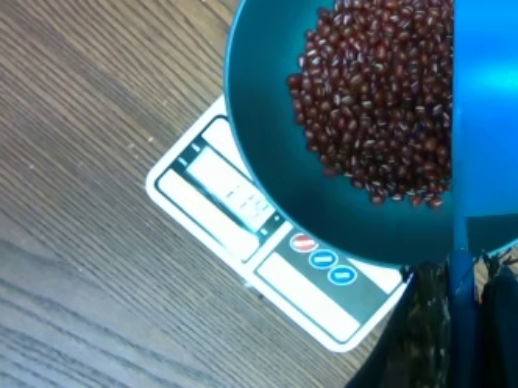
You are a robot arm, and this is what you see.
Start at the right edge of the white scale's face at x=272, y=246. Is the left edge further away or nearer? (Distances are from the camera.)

further away

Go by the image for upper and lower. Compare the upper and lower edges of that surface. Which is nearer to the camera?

the upper edge

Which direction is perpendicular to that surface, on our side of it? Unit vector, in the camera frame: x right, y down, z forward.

[-0.30, 0.19, -0.93]

